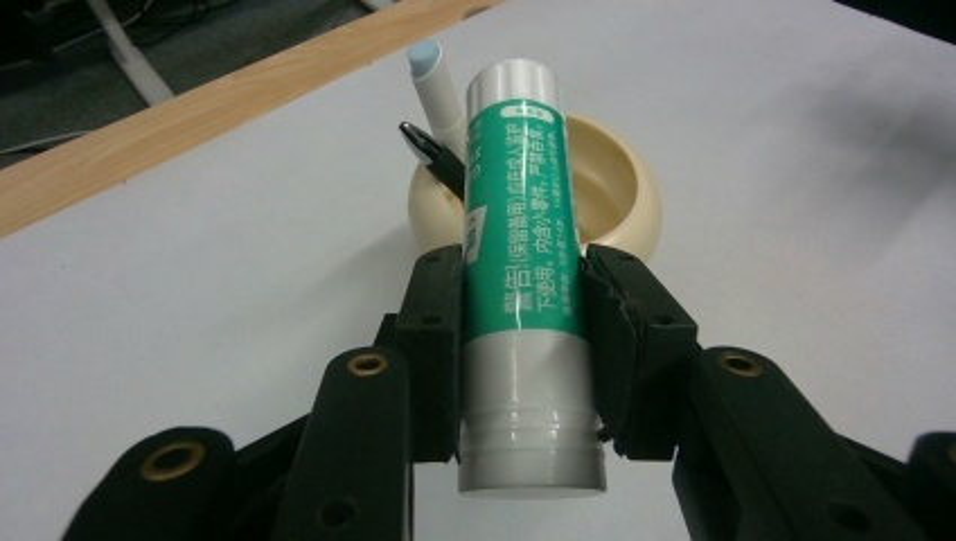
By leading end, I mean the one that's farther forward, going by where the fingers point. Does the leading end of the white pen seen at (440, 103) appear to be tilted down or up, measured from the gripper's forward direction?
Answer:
Down.
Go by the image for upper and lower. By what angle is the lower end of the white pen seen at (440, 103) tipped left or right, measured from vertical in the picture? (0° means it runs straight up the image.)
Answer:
20 deg right.
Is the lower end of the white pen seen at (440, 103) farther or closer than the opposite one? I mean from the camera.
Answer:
Farther.
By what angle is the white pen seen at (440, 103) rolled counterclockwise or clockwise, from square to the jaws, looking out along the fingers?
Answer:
17 deg counterclockwise.
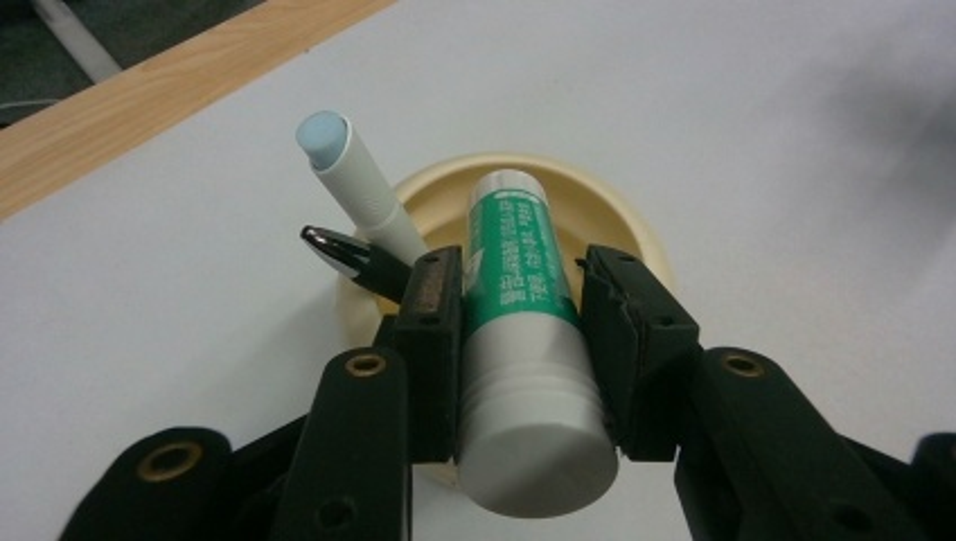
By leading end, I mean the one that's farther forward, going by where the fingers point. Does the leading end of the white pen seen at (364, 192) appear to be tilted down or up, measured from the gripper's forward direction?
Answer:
Down.
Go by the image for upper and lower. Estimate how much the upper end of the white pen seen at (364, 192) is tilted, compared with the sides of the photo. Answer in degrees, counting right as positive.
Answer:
-35
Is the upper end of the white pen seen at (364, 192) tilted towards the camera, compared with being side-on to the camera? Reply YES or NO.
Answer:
YES
